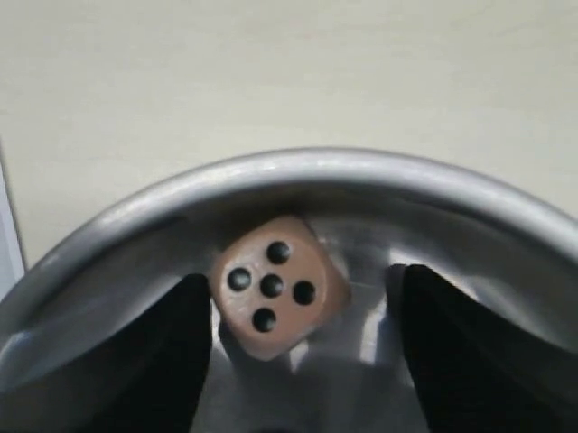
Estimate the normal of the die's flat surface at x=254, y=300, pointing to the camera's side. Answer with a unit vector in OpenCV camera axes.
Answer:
x=-0.08, y=-0.08, z=-0.99
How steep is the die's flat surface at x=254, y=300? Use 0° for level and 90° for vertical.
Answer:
1°
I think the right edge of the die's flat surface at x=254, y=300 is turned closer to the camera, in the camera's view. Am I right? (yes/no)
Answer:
yes
